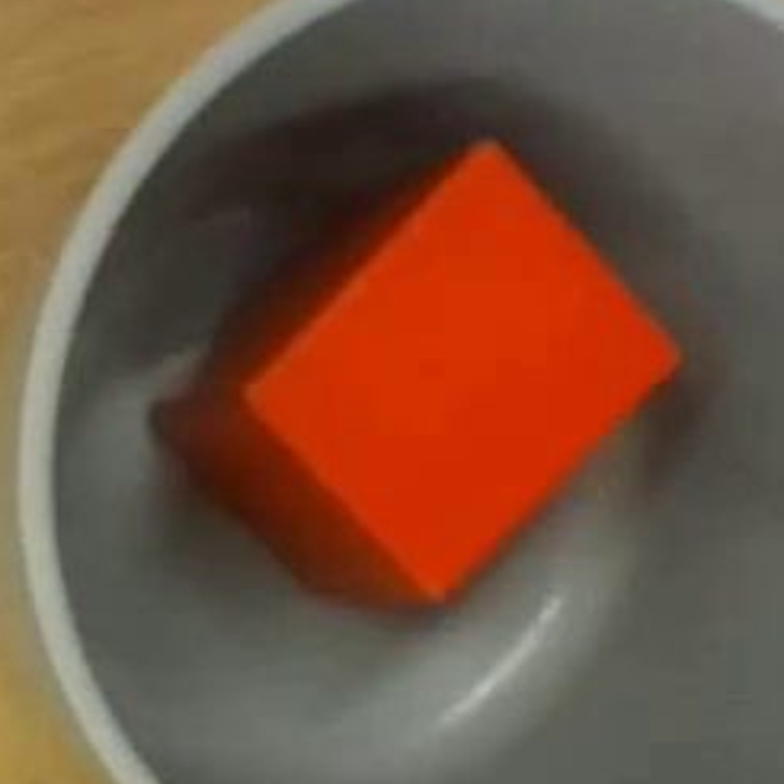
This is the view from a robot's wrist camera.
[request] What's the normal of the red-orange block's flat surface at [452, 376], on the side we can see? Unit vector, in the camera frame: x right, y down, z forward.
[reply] [0.37, -0.03, -0.93]
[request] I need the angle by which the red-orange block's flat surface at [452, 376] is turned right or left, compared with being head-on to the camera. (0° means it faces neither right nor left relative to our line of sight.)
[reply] Right by 23 deg
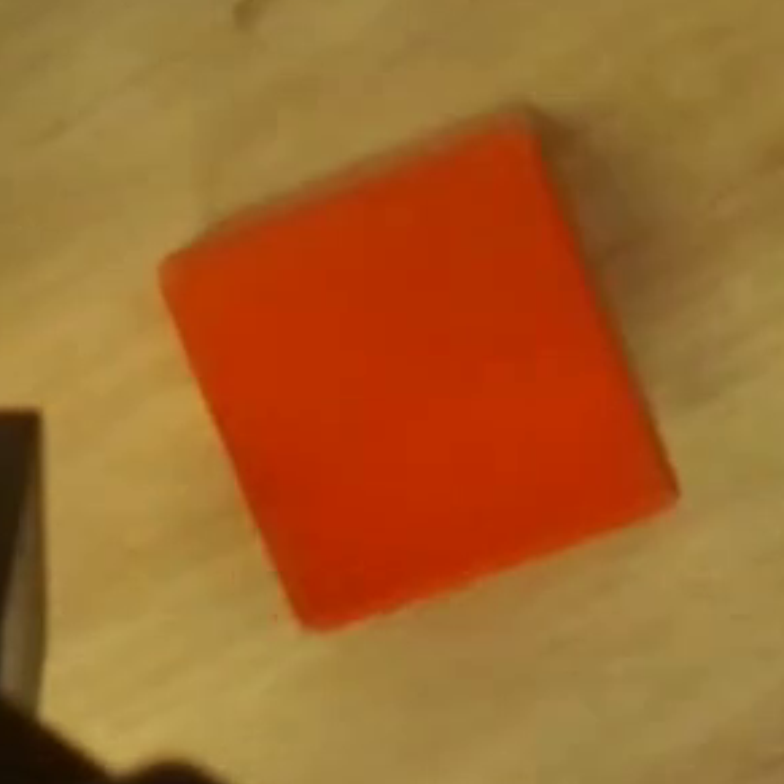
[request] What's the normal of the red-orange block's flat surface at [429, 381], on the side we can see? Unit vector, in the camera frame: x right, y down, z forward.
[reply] [-0.07, 0.23, -0.97]
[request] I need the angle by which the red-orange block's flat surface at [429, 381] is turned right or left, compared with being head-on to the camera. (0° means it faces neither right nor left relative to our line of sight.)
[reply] Left by 3 deg
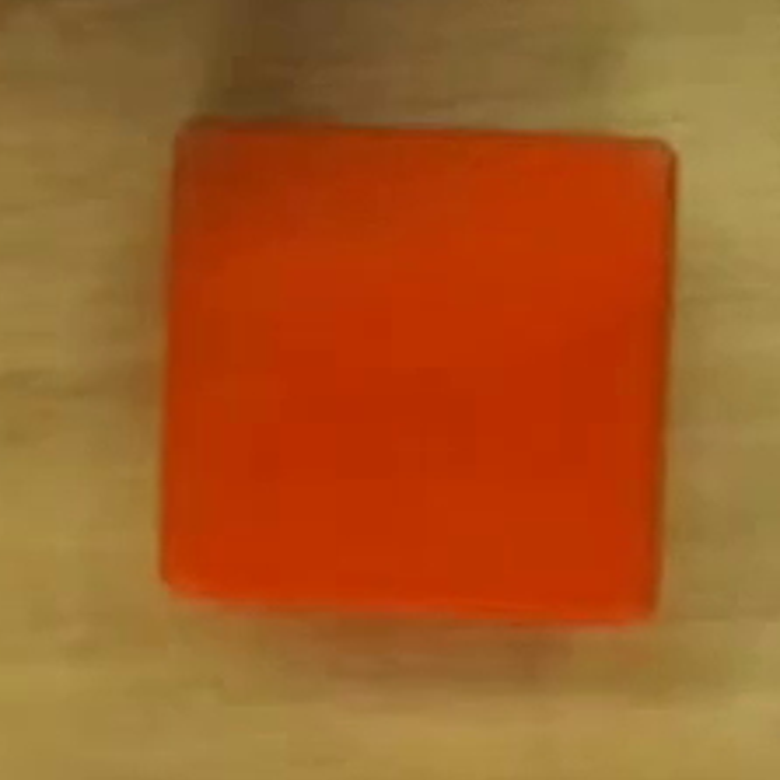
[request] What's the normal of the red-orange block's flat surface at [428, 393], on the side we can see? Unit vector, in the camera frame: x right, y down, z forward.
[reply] [0.00, 0.11, -0.99]
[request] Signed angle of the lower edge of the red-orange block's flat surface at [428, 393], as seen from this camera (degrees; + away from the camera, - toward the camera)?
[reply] 6
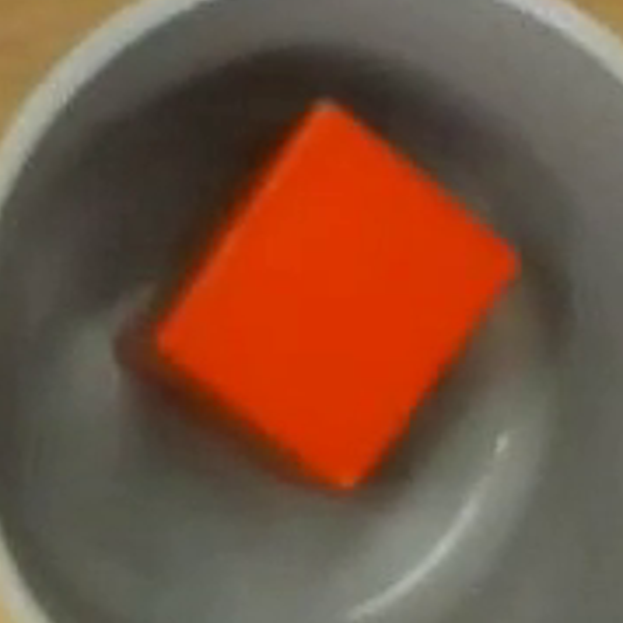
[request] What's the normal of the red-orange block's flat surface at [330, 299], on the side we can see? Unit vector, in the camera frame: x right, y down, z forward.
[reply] [0.21, -0.02, -0.98]
